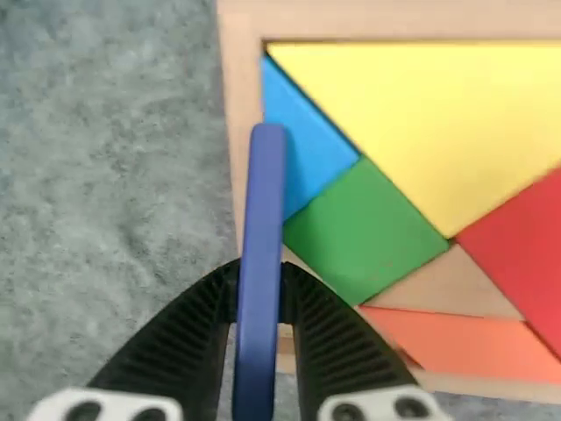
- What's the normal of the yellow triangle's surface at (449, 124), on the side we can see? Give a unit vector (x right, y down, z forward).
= [-0.14, 0.45, -0.88]
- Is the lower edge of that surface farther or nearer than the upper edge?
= farther
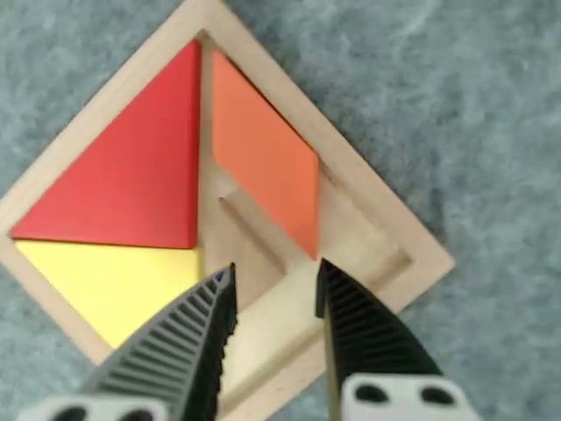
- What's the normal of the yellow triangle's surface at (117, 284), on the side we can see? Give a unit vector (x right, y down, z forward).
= [-0.11, 0.15, -0.98]
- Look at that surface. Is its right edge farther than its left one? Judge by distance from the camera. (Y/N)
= N
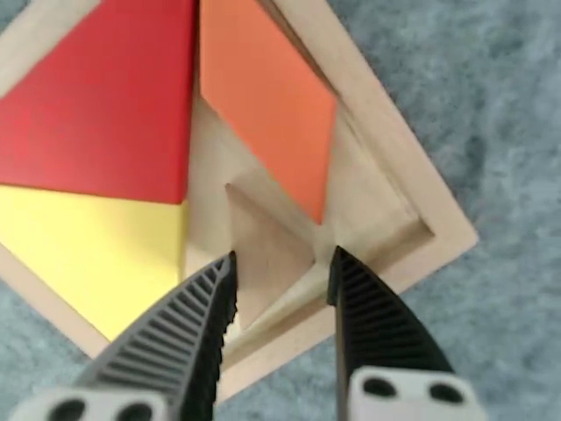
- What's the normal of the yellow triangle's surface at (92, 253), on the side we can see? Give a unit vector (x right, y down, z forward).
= [-0.01, 0.36, -0.93]
